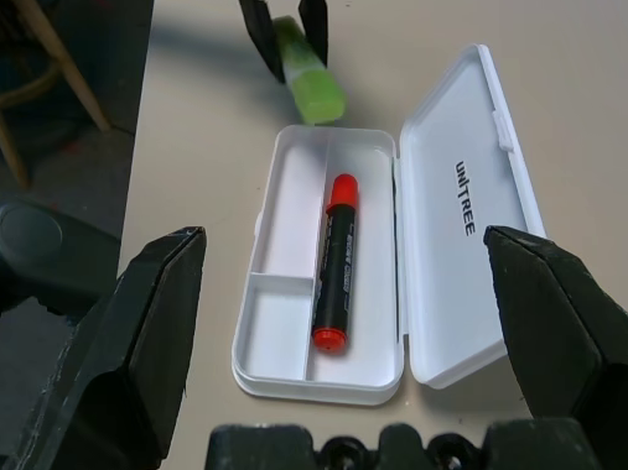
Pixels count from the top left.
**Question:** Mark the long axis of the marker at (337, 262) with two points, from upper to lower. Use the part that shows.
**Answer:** (346, 174) and (328, 352)

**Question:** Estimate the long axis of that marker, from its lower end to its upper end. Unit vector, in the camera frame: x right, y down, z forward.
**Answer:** (0.11, -0.77, 0.63)

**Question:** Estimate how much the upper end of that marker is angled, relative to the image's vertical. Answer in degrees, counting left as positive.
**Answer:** -6

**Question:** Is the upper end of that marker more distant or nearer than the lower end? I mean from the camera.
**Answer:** more distant

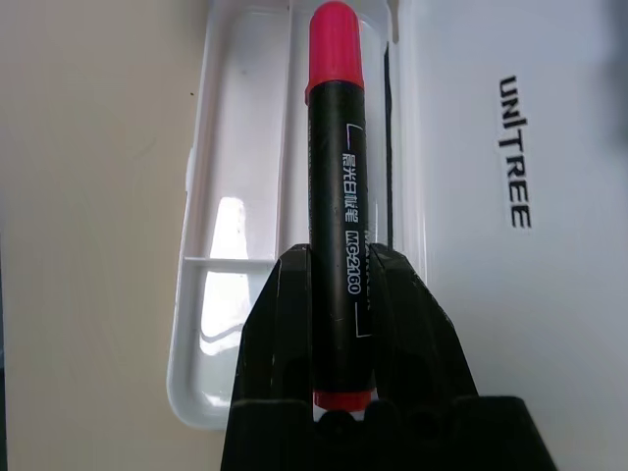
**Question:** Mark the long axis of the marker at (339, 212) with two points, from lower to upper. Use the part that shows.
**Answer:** (346, 411) and (331, 1)

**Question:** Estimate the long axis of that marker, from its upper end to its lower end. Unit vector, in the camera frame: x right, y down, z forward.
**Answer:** (0.02, 0.98, -0.18)

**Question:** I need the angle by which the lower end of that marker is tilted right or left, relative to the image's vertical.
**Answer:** 2° right

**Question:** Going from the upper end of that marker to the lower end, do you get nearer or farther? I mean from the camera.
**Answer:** nearer

